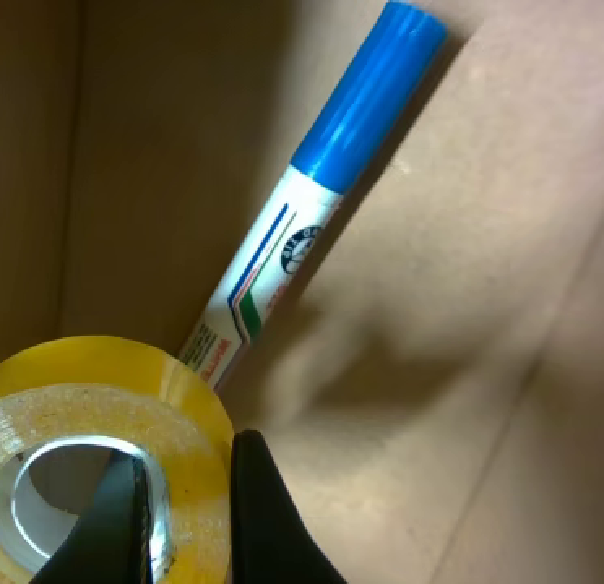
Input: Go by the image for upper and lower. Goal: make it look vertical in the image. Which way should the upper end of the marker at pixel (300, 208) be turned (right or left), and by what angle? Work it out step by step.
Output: Ends: upper (421, 10); lower (197, 376)
Result: turn it left by 31°
